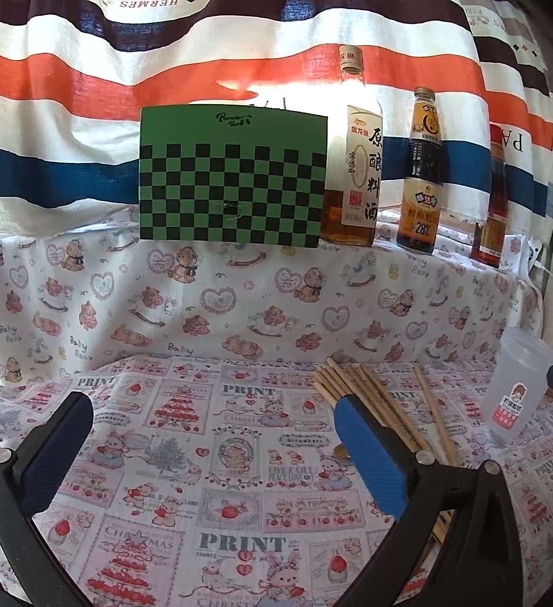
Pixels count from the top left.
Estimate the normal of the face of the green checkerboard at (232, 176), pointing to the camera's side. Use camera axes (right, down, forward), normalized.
(0.14, 0.42, -0.90)
